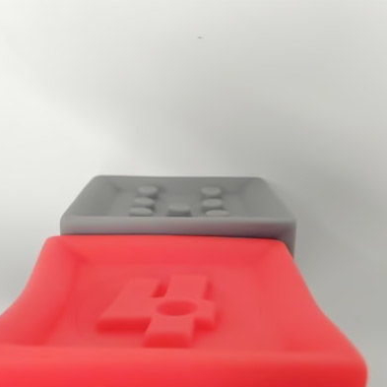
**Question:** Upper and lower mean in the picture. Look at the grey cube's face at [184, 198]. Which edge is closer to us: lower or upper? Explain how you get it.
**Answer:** Normal (right, down, forward): (0.02, -0.98, -0.20)
Result: lower

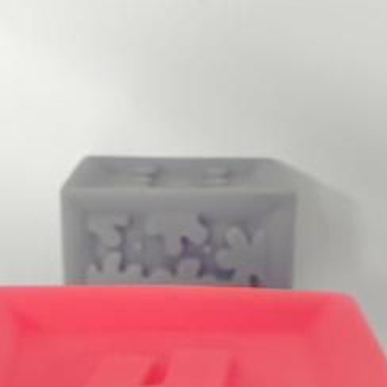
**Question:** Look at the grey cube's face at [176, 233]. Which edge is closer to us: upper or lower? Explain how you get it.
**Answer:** Normal (right, down, forward): (0.02, 0.15, -0.99)
Result: upper

